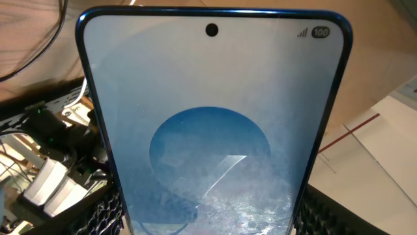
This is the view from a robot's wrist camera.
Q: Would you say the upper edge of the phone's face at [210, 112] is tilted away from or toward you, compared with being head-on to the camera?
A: Toward.
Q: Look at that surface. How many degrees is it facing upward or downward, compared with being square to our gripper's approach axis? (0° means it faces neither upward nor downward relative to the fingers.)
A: 1 deg down.
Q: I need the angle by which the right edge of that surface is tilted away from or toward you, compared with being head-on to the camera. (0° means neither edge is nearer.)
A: 2 deg toward.
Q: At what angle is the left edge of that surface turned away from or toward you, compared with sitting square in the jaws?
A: 2 deg away.
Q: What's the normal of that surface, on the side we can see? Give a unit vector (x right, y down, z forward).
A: (-0.04, 0.45, -0.89)
